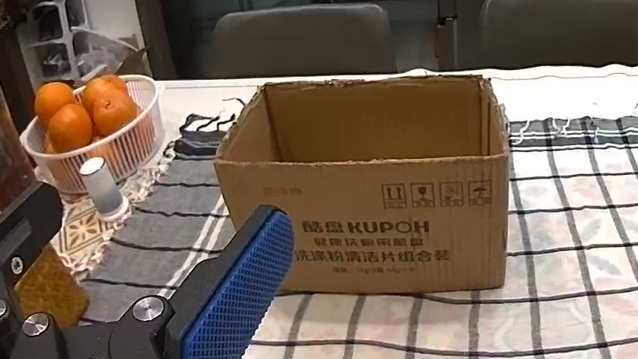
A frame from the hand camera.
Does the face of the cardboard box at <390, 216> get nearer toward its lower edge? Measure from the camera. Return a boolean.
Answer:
False
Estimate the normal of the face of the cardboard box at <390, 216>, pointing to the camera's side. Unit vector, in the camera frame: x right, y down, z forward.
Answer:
(-0.21, 0.61, -0.77)
